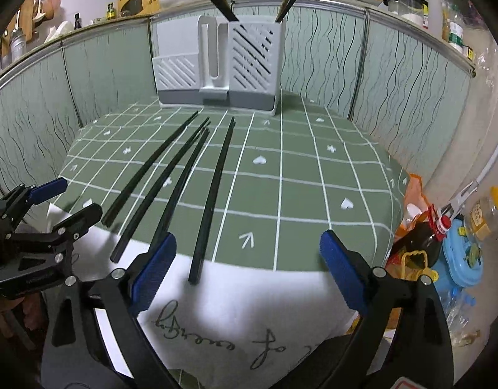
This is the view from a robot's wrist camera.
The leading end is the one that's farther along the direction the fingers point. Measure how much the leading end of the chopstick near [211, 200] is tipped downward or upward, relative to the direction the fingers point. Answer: 31 degrees upward.
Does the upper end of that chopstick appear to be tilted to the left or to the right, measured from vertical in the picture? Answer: To the right.
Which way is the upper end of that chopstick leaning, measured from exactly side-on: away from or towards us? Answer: Away from us.
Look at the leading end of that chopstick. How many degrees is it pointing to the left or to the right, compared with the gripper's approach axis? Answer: 5 degrees to the right.
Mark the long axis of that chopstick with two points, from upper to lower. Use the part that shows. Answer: [234, 117] and [192, 284]
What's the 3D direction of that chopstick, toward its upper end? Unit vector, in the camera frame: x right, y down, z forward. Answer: (0.07, -0.76, 0.65)
